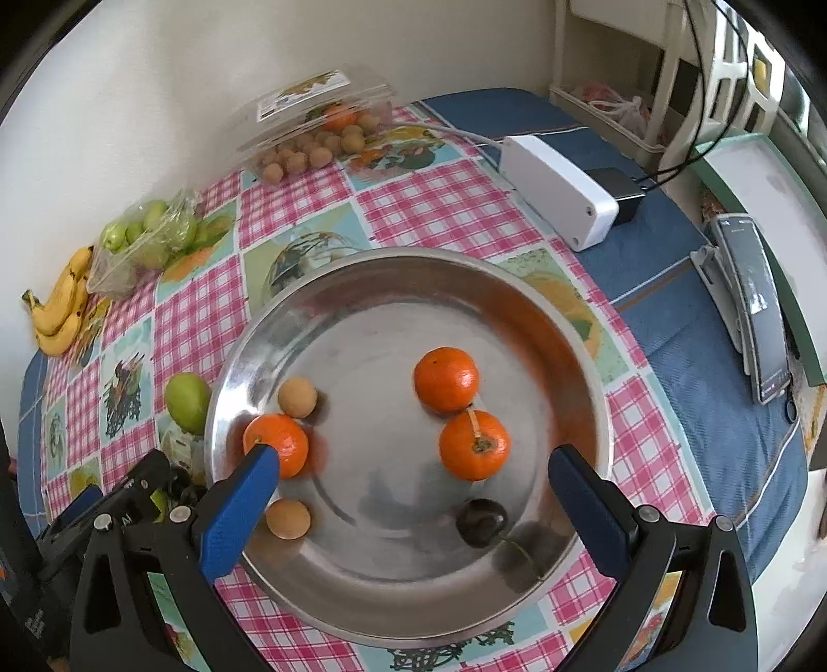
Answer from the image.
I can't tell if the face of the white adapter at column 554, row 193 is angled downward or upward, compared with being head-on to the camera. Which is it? down
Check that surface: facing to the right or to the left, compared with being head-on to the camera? left
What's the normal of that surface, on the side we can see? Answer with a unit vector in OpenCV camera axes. [-0.90, 0.39, -0.19]
